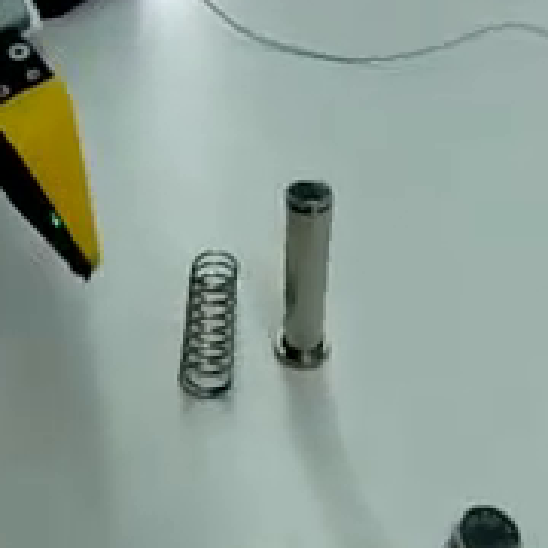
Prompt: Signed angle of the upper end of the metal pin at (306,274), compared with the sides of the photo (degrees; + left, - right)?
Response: -2

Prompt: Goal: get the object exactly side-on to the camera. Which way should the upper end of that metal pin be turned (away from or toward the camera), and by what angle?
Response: Turn it away from the camera by 42 degrees

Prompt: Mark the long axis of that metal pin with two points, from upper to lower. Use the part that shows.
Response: (309,180) and (302,367)

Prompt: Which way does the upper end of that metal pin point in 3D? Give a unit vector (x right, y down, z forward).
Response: (-0.01, -0.75, -0.66)

